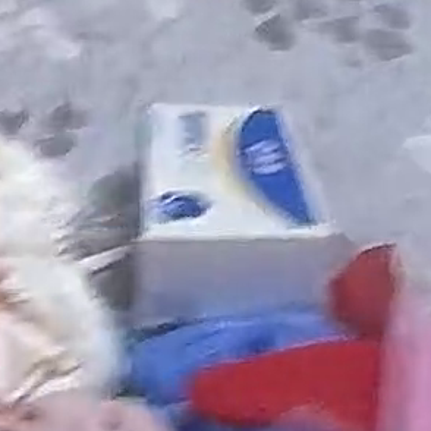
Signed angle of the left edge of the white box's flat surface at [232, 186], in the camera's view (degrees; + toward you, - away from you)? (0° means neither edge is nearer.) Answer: 6
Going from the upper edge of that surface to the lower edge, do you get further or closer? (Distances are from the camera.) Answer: closer
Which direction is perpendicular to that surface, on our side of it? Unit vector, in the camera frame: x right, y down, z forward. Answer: x=0.04, y=-0.88, z=-0.47
